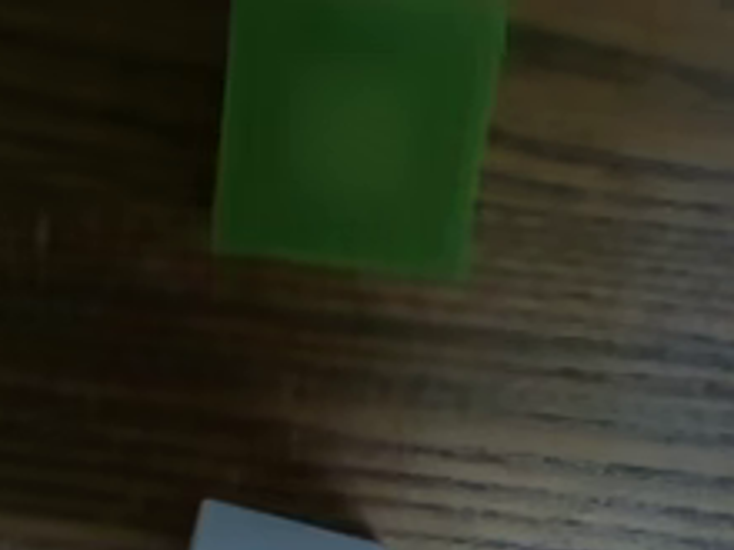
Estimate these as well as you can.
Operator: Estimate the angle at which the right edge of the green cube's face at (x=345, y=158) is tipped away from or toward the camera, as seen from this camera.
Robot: 3 degrees toward.
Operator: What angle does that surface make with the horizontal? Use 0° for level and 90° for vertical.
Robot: 7 degrees.
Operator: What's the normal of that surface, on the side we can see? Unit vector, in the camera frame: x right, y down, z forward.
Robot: [-0.04, 0.11, -0.99]
